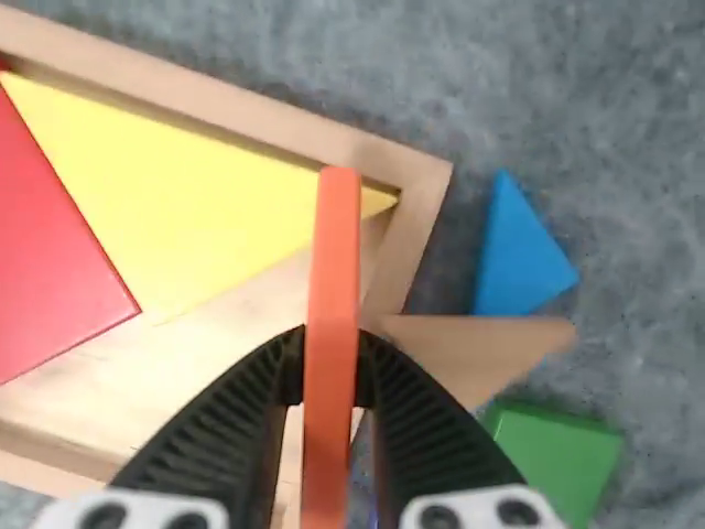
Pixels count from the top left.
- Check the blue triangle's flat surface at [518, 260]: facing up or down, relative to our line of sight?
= down
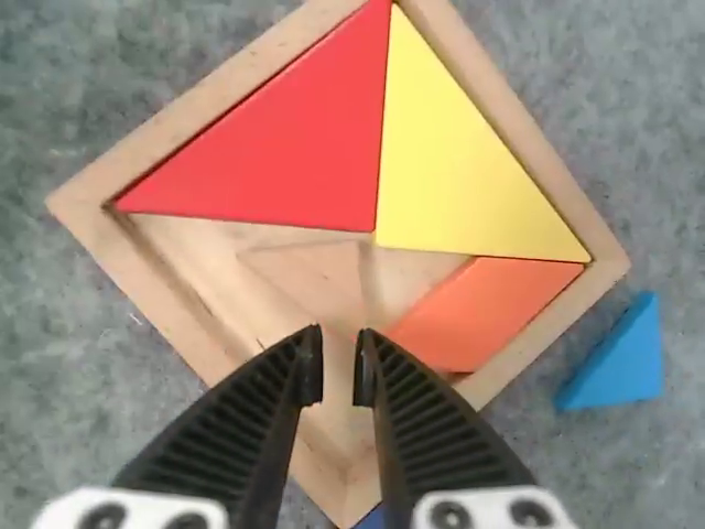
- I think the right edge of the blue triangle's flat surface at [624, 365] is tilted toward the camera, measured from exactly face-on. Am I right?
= no
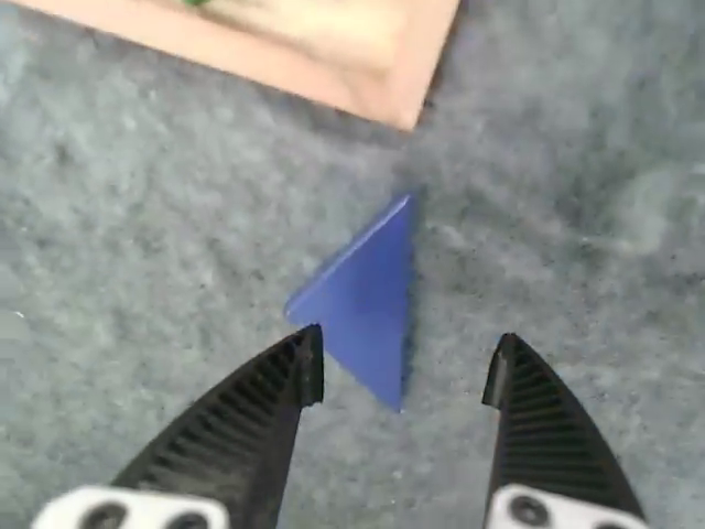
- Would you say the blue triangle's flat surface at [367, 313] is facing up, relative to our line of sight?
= no
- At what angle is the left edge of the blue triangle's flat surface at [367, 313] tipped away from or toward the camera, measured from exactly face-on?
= away by 2 degrees
